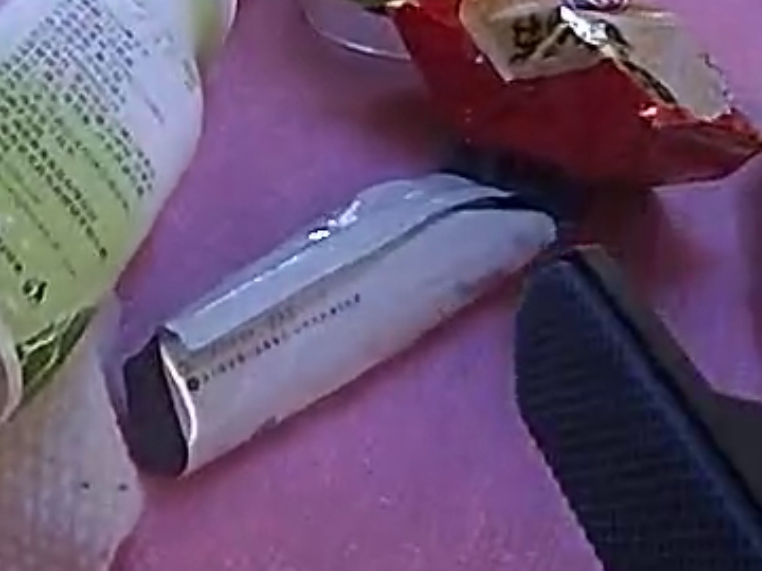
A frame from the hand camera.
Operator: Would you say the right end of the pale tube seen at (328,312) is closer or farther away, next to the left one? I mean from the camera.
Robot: farther away
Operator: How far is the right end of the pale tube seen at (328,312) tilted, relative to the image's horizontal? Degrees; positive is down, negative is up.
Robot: -33
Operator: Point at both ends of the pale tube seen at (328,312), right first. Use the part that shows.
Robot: (527,177) and (122,437)
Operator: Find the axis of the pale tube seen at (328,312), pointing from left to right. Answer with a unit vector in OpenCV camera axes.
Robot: x=0.64, y=-0.42, z=0.65
